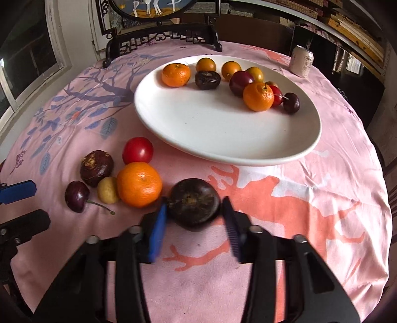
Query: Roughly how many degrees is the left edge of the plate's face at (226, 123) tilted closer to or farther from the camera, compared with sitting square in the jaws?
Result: 0°
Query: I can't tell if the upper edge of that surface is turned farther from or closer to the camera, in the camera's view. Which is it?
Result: farther from the camera
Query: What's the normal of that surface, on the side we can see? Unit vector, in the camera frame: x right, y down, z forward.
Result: [0.01, -0.56, -0.83]
